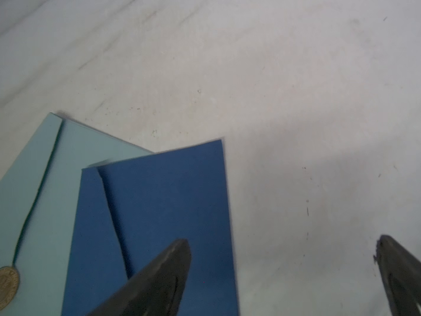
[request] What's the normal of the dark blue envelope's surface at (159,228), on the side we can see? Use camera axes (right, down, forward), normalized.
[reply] (-0.36, -0.26, -0.89)
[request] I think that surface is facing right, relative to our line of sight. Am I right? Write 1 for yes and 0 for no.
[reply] 0
